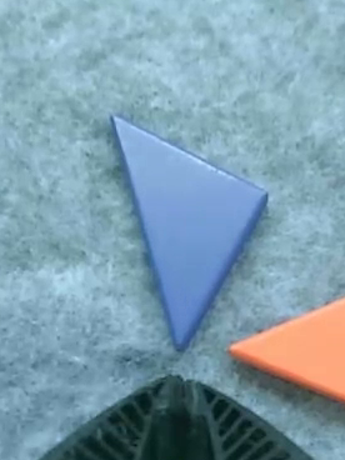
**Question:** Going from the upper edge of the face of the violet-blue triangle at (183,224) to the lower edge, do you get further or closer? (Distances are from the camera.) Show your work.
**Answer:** Normal (right, down, forward): x=-0.10, y=-0.33, z=-0.94
Result: Closer

